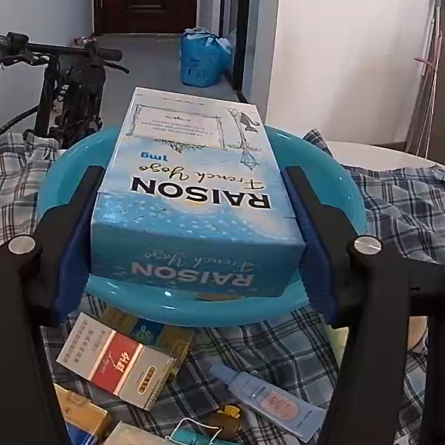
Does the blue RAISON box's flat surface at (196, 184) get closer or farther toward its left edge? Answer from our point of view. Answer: closer
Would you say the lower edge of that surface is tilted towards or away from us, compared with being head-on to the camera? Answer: towards
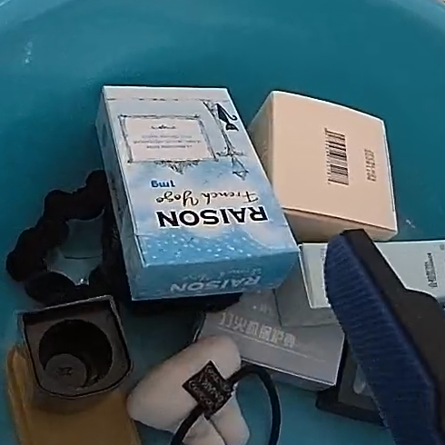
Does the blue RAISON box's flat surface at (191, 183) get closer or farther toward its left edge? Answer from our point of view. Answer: closer
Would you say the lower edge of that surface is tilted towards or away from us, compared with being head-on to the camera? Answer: towards
